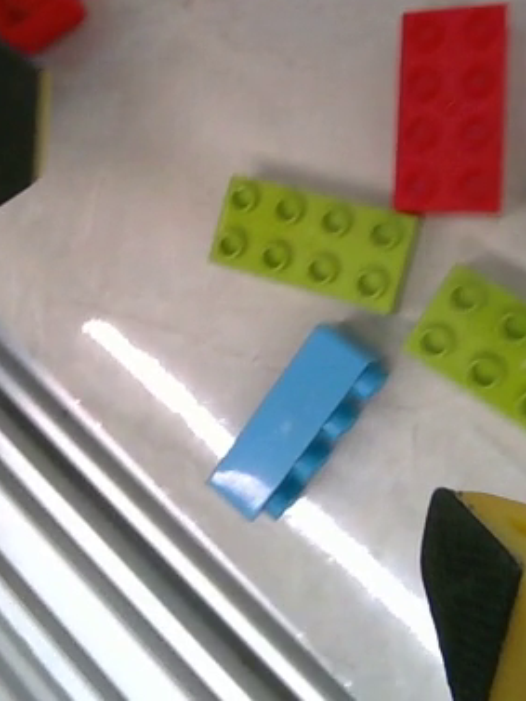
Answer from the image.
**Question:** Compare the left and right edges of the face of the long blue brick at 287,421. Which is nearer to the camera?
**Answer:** Right.

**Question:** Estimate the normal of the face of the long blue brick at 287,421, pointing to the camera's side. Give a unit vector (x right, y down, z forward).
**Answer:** (-0.33, 0.02, -0.94)

